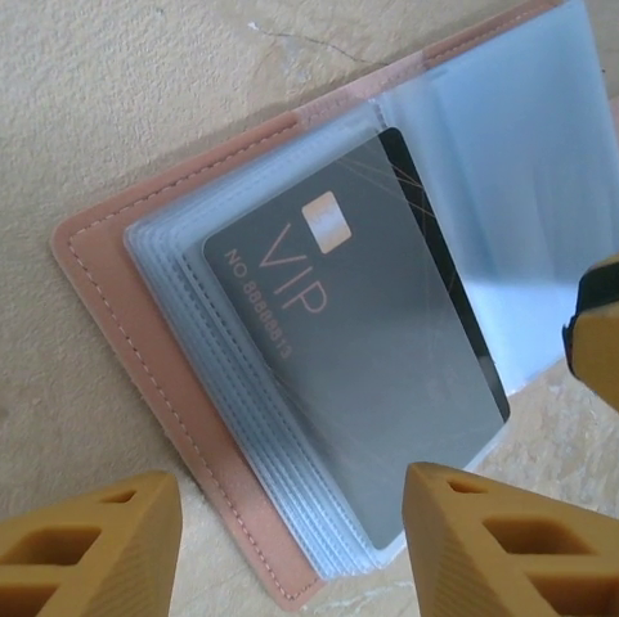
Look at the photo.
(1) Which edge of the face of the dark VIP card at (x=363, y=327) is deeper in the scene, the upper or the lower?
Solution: the lower edge
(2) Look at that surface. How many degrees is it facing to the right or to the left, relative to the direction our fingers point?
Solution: 27 deg to the right
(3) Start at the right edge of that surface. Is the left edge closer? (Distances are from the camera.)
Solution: yes
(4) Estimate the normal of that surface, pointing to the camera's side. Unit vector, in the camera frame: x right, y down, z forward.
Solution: (0.47, 0.09, -0.88)
